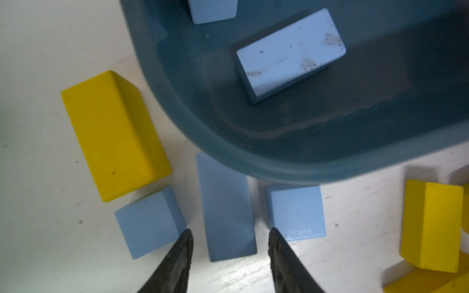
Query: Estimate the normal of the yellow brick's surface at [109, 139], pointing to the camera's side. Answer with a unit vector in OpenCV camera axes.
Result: x=0.02, y=-0.03, z=-1.00
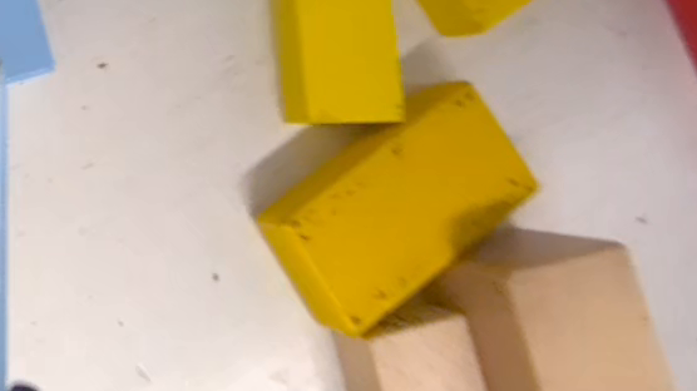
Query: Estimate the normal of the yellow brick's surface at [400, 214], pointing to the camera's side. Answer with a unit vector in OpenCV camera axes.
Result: x=0.54, y=0.03, z=-0.84
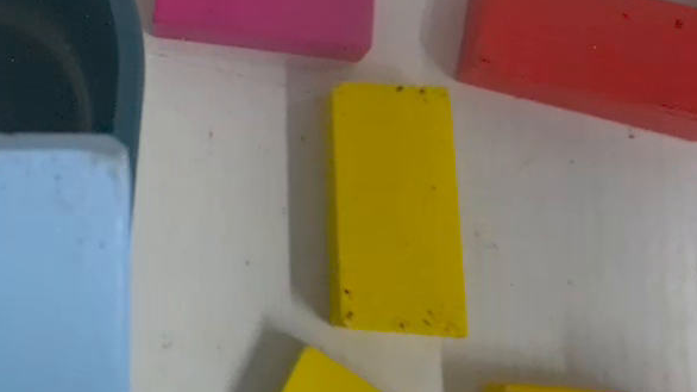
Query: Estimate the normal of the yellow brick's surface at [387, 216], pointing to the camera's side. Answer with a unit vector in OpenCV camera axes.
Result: x=0.21, y=-0.13, z=-0.97
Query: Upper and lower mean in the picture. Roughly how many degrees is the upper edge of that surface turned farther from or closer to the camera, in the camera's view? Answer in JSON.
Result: {"direction": "farther", "degrees": 6}
